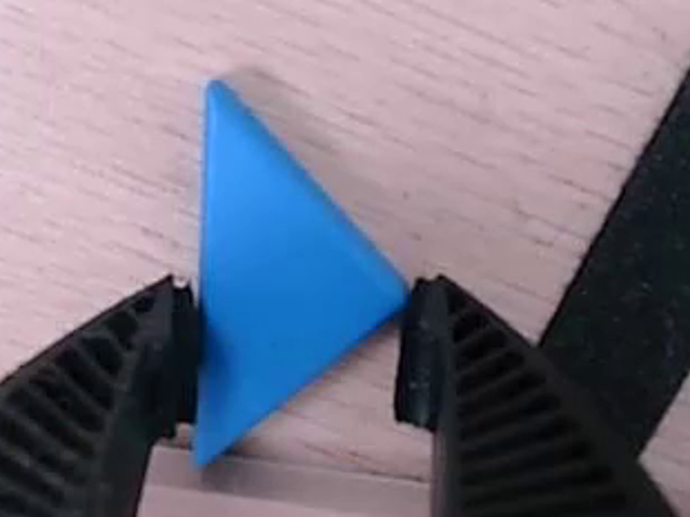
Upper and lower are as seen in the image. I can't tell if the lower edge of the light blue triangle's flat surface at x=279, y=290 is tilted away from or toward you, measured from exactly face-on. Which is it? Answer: away from me
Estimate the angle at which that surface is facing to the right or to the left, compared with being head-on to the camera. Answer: 6 degrees to the left
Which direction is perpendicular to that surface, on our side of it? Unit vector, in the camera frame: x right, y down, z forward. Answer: (-0.03, 0.38, -0.92)
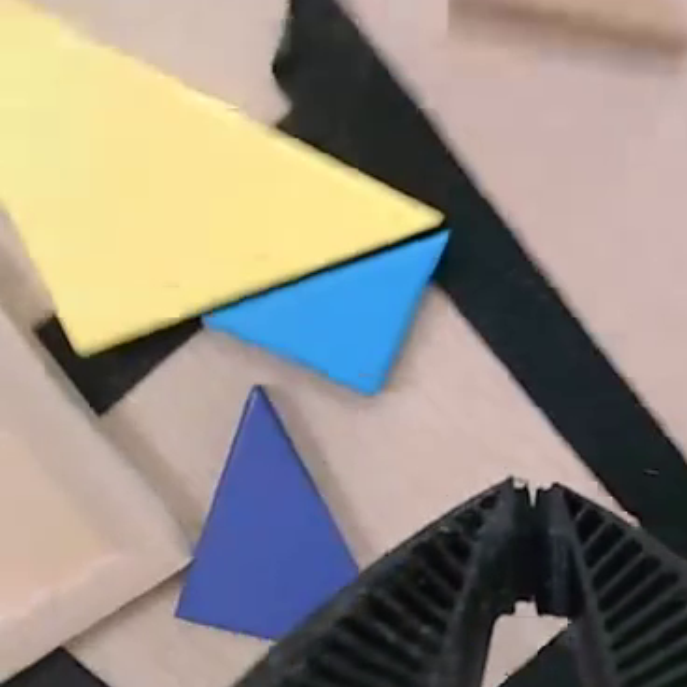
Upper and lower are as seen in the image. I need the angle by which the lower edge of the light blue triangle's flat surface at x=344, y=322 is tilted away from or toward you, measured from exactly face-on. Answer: 7 degrees away from me
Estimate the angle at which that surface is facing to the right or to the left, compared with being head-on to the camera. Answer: 3 degrees to the left
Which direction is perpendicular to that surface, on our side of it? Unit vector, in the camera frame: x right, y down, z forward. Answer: (-0.06, 0.15, -0.99)
